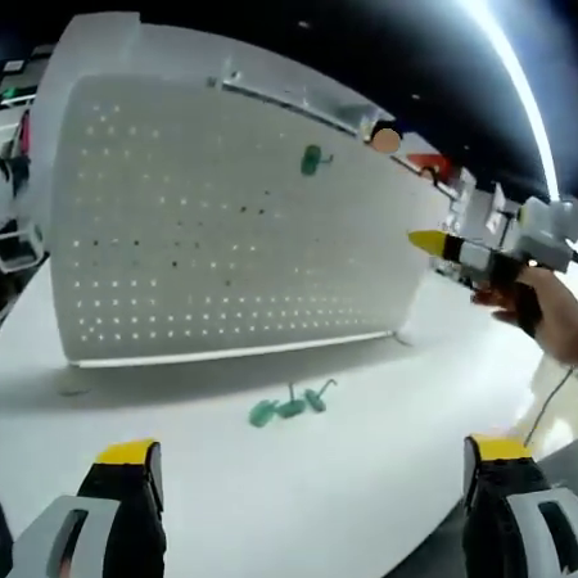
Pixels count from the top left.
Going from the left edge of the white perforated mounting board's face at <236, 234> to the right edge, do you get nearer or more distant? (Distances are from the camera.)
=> more distant
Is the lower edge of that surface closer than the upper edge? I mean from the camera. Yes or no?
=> no
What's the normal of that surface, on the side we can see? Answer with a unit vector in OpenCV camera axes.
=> (0.48, 0.43, -0.76)
